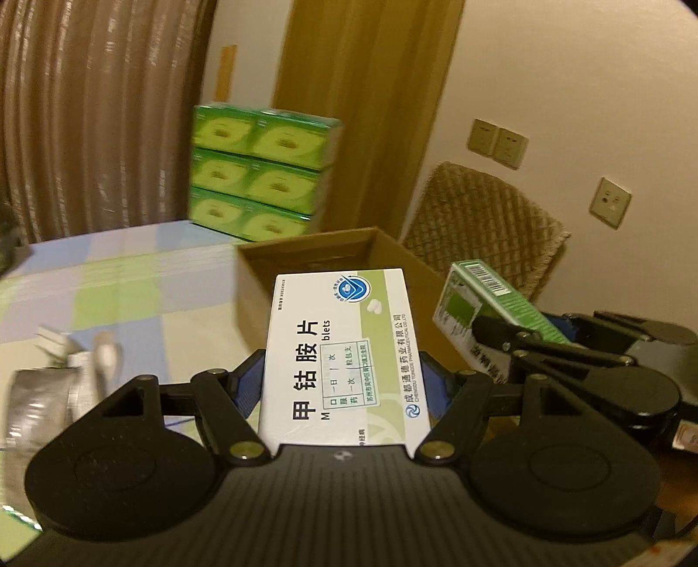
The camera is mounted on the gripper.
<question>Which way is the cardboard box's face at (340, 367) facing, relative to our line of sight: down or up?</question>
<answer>up</answer>
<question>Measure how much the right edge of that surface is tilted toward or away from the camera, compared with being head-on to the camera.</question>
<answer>5° toward</answer>
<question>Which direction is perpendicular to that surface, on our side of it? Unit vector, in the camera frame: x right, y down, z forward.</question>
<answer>[-0.05, -0.67, -0.74]</answer>
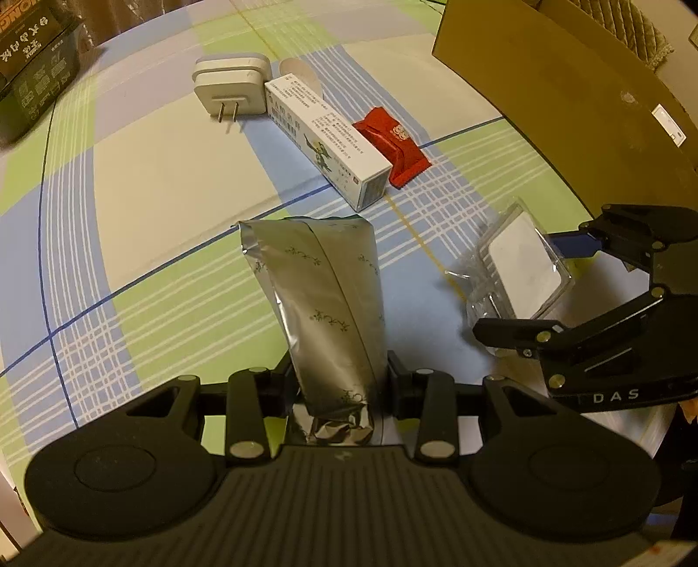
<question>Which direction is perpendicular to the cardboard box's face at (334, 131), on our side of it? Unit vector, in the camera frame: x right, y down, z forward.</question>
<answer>[0.11, -0.31, -0.94]</answer>
